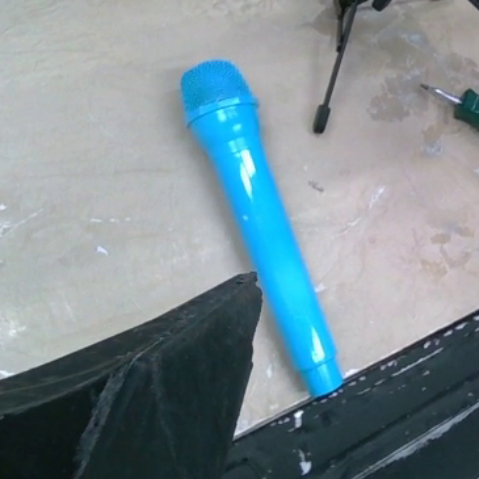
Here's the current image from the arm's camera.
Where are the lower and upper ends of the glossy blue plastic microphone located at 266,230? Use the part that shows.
330,392 and 201,63

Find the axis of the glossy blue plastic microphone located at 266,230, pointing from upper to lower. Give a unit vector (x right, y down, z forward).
(0.36, 0.93, 0.01)

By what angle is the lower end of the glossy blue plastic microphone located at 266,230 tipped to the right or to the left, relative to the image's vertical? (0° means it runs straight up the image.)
21 degrees right

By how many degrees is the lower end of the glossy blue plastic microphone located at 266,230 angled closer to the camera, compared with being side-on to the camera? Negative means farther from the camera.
-1

